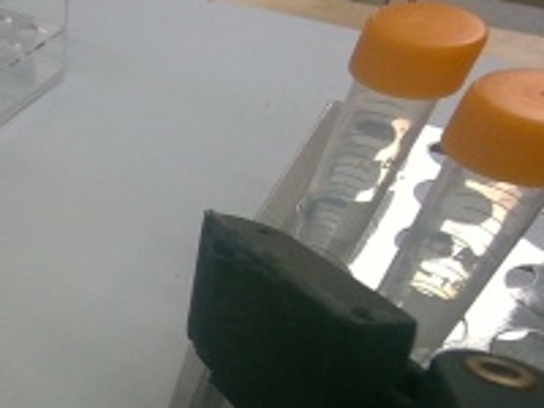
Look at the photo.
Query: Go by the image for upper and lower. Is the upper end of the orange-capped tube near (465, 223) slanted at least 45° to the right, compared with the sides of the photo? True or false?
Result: False
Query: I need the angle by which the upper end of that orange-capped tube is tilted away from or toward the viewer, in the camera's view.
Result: 42° toward the viewer
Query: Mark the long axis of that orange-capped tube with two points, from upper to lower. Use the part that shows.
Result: (527, 71) and (412, 358)
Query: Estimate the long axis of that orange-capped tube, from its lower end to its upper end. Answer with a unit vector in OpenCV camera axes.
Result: [0.05, -0.75, -0.65]
